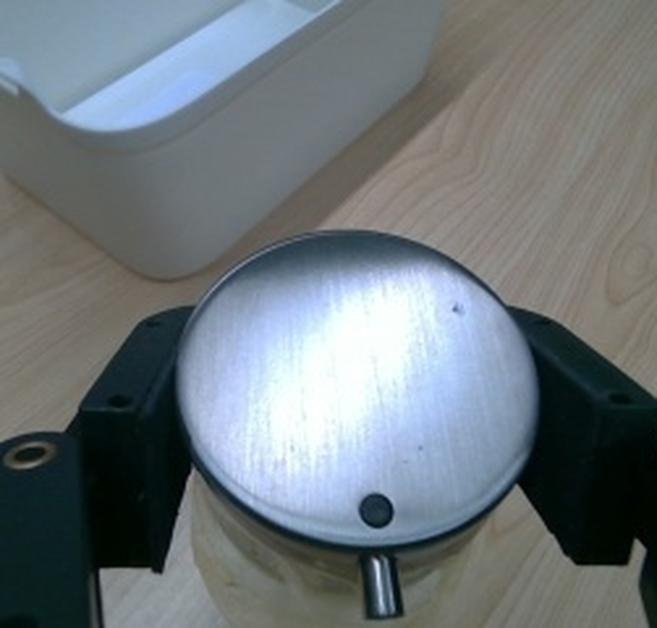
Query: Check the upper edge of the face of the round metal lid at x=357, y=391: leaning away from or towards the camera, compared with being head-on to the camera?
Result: away from the camera
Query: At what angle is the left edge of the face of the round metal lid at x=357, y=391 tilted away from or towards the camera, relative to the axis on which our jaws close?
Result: 0 degrees
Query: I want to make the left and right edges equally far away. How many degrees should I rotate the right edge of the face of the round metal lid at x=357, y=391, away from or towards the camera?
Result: turn it towards the camera by 8 degrees
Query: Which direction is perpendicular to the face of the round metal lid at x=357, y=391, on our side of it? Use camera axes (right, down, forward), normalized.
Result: x=0.07, y=-0.58, z=-0.81
